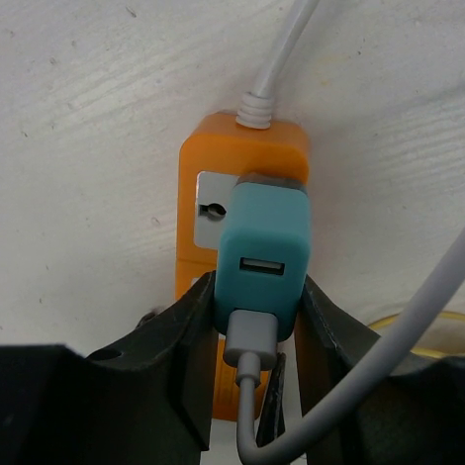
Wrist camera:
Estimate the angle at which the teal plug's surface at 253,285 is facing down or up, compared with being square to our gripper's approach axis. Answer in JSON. {"direction": "up", "degrees": 24}
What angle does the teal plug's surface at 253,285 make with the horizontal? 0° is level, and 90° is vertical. 6 degrees
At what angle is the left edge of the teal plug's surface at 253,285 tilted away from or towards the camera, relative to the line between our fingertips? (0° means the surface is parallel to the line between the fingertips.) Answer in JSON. {"direction": "away", "degrees": 3}
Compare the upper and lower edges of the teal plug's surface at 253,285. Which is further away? lower
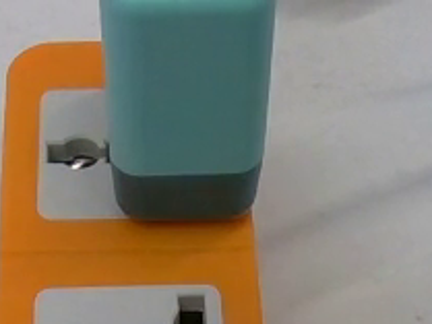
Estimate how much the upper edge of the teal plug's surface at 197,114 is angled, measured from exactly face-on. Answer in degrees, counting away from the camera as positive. -31
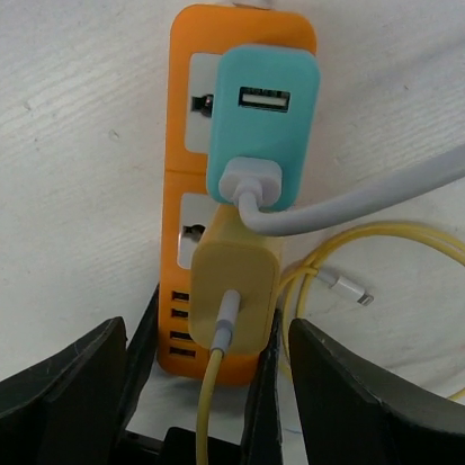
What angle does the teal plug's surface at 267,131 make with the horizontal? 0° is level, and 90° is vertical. 1 degree
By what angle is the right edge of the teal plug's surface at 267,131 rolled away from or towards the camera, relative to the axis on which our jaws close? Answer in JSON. {"direction": "towards", "degrees": 9}
